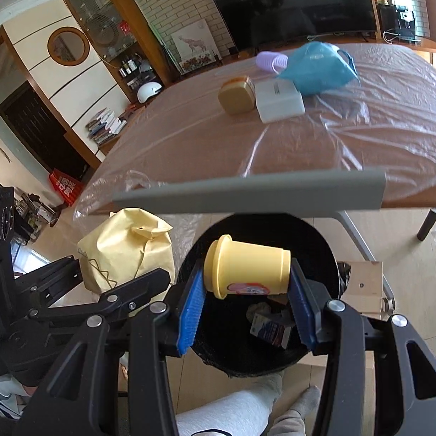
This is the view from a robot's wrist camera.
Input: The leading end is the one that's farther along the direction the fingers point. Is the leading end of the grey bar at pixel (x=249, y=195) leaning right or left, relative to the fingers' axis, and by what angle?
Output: 69° left.
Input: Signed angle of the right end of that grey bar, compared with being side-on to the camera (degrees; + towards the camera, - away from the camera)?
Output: 34
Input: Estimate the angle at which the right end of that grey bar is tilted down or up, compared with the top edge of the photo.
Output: 2° up.
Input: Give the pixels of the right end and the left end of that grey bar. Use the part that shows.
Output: (x=386, y=192) and (x=111, y=204)
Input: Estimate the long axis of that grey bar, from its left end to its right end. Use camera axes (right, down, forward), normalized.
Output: [0.87, 0.00, -0.50]
